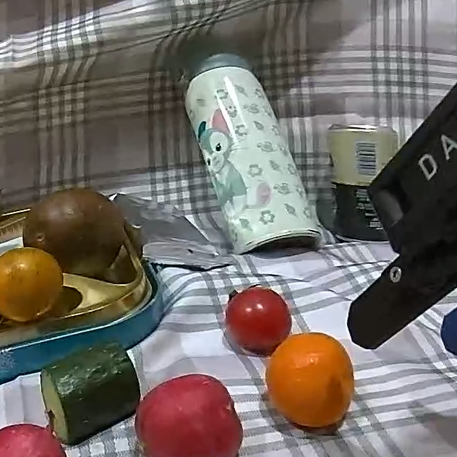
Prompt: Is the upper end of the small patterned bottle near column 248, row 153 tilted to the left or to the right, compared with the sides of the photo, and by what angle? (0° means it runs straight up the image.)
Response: 21 degrees to the left

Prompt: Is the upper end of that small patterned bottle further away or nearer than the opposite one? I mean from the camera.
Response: Further away

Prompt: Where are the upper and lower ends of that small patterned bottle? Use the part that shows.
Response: column 207, row 56 and column 284, row 253

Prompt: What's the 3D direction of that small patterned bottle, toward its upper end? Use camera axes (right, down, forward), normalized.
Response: x=-0.27, y=-0.91, z=0.32

